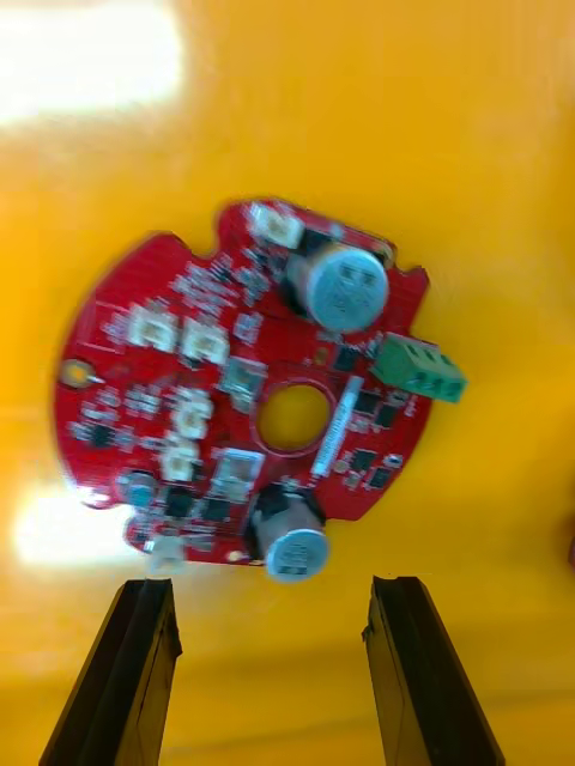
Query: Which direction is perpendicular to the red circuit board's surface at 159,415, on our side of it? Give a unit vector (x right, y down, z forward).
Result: (0.28, 0.40, -0.87)
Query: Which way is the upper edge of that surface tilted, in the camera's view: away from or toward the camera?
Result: Toward the camera
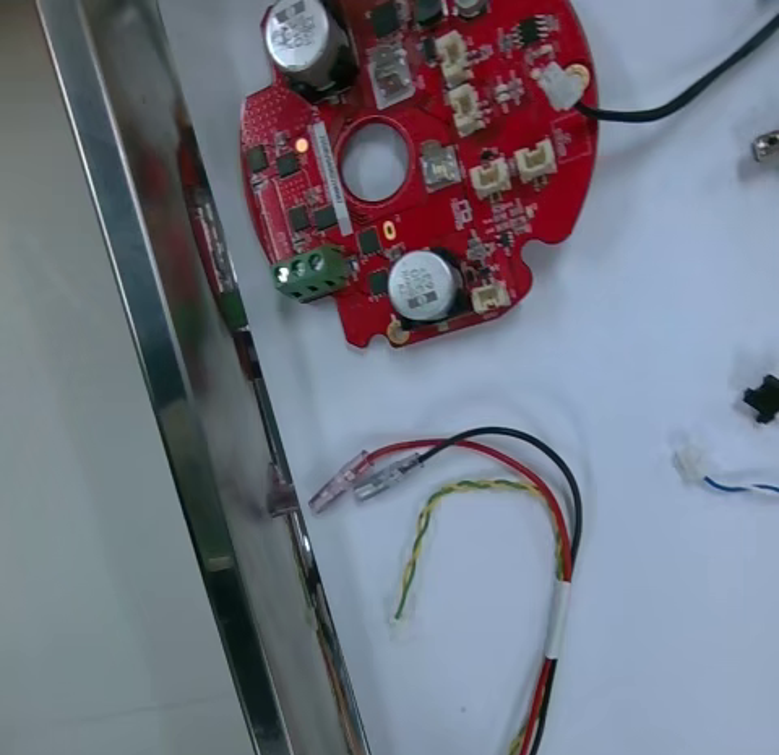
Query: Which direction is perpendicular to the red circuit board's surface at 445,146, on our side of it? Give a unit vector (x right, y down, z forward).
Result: (-0.28, 0.07, -0.96)
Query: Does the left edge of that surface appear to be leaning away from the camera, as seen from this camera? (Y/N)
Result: Y
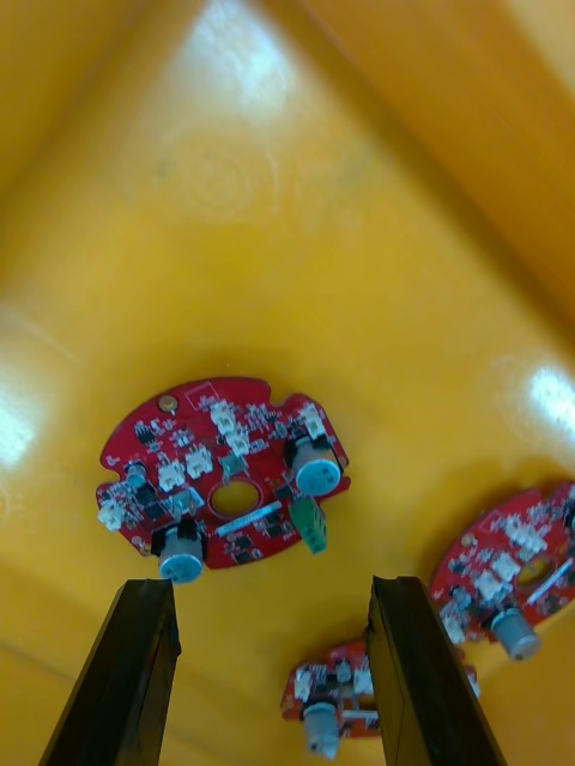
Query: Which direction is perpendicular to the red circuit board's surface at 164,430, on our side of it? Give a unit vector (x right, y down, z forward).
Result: (0.17, 0.48, -0.86)
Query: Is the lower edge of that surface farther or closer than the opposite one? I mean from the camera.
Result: Farther
